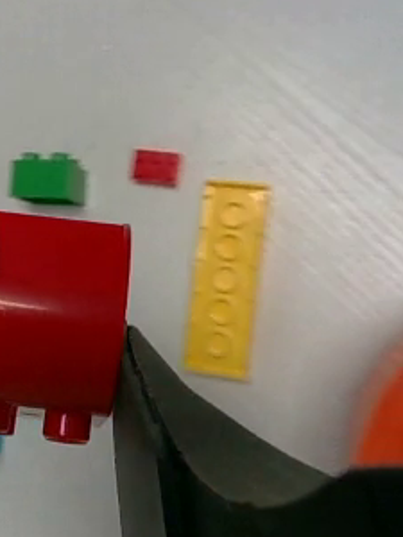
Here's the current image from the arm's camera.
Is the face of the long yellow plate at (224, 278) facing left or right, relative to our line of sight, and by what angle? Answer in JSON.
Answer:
{"direction": "left", "degrees": 6}
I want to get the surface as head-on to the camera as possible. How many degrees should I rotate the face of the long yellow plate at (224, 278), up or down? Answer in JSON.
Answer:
{"turn": "down", "degrees": 3}
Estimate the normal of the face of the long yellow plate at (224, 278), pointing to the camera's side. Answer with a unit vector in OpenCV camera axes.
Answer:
(-0.14, -0.06, -0.99)
